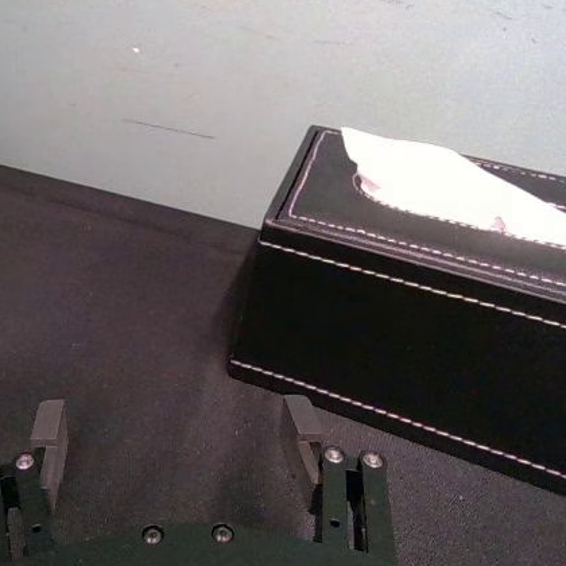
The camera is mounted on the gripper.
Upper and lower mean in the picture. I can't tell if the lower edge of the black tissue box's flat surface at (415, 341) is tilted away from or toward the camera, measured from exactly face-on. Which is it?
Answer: away
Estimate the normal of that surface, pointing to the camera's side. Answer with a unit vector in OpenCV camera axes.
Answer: [-0.20, 0.56, -0.80]
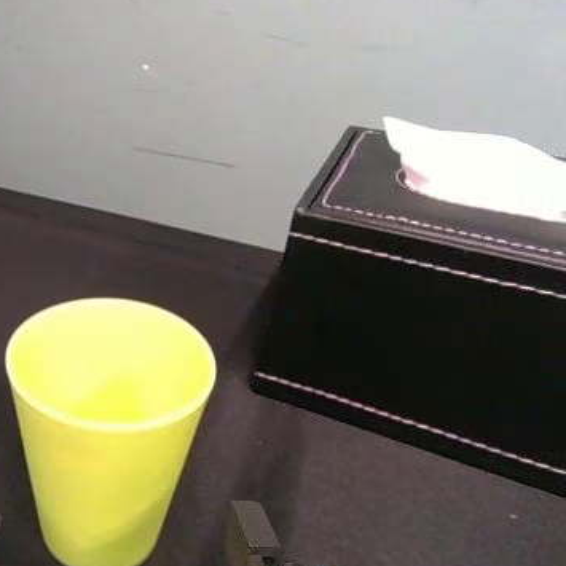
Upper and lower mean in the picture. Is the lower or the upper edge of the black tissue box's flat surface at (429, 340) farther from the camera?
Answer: lower
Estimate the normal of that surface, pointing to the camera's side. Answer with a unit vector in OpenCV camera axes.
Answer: [-0.23, 0.45, -0.86]
